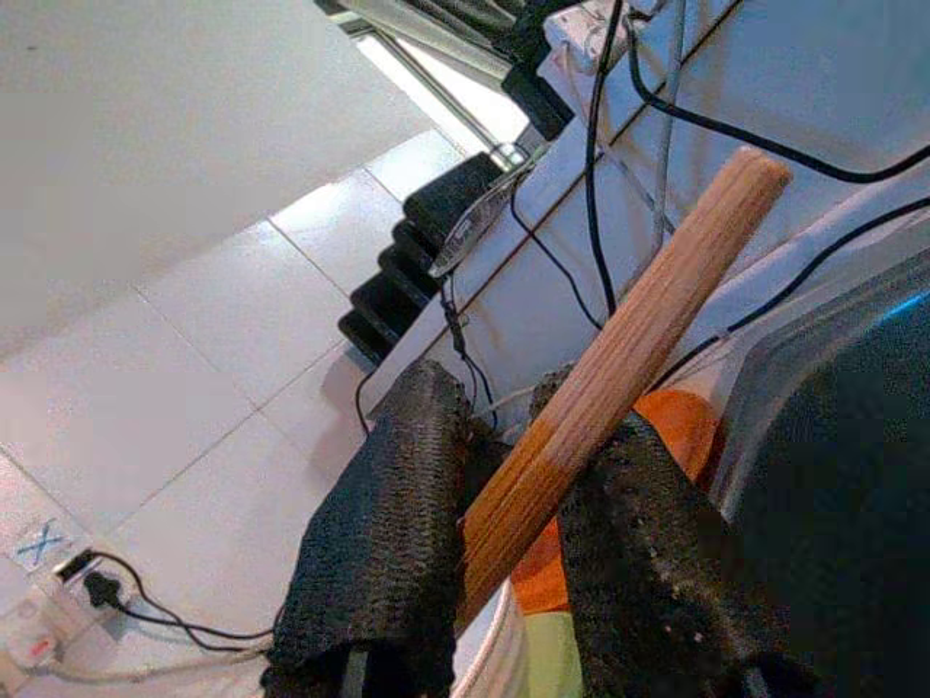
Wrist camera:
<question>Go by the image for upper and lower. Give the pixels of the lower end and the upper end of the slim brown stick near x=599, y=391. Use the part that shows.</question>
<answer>x=440, y=614 and x=766, y=155</answer>
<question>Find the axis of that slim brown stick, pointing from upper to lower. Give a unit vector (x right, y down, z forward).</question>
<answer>x=-0.60, y=0.78, z=-0.17</answer>
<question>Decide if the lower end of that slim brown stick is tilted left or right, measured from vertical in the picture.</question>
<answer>left</answer>
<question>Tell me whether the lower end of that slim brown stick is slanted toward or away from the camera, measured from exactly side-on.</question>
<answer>toward</answer>
